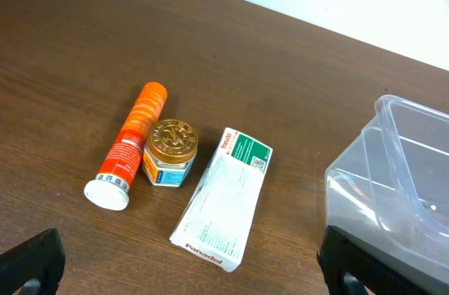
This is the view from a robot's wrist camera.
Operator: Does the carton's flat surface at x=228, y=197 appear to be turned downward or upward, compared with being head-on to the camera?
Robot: Upward
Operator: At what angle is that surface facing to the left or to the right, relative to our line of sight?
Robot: 20° to the right
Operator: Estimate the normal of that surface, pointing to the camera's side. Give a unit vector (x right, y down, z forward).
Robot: [0.30, -0.58, -0.76]
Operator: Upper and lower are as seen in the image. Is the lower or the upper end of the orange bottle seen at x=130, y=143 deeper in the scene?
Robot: The upper end
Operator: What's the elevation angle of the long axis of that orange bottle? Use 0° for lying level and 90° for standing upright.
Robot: 2°
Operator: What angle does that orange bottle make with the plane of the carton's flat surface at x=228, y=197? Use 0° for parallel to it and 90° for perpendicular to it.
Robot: 4°
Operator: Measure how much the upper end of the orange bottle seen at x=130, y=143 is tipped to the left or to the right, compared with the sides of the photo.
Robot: 25° to the right
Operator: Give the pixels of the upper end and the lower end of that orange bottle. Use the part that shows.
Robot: x=158, y=83 and x=101, y=206
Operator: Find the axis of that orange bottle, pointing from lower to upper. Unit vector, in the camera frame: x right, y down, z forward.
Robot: [0.10, -0.73, 0.68]
